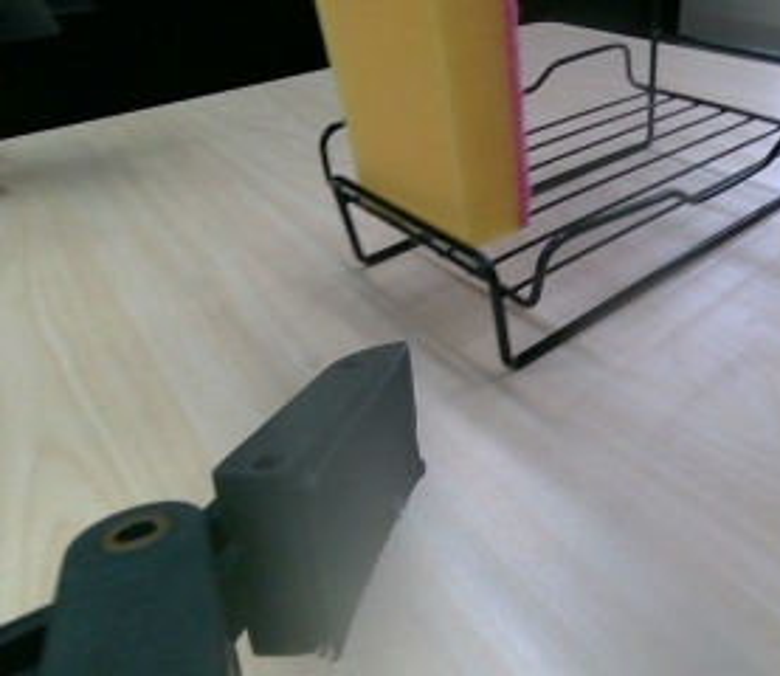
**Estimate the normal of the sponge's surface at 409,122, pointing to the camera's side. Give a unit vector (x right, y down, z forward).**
x=-0.81, y=0.46, z=-0.37

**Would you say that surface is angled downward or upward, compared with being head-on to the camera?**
Down

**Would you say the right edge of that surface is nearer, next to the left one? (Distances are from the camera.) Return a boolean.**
True

